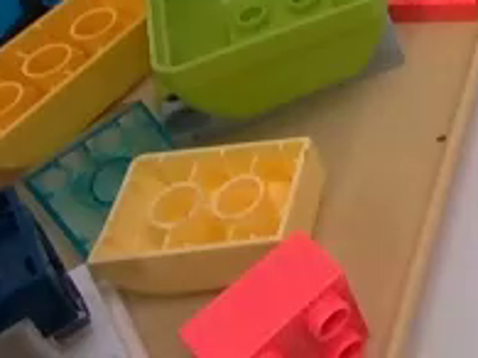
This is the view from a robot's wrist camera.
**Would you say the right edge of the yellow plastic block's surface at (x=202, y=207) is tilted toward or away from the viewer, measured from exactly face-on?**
toward

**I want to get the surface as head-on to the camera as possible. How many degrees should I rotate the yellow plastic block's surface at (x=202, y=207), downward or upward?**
turn it 32 degrees down

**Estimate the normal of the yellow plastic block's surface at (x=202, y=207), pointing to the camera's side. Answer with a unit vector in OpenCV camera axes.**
[-0.29, -0.52, -0.80]

